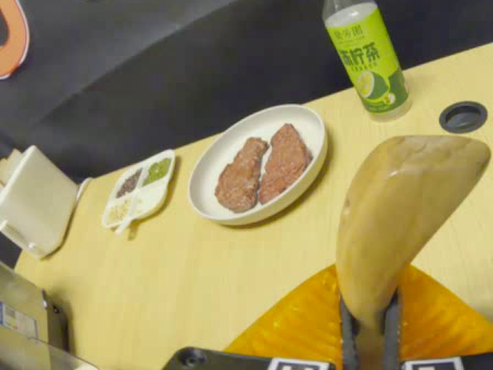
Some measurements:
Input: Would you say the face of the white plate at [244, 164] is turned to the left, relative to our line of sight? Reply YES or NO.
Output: YES
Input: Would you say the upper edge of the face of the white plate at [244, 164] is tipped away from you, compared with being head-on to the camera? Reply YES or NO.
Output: YES
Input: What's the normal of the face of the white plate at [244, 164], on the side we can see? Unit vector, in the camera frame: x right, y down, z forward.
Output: x=-0.59, y=-0.57, z=-0.57
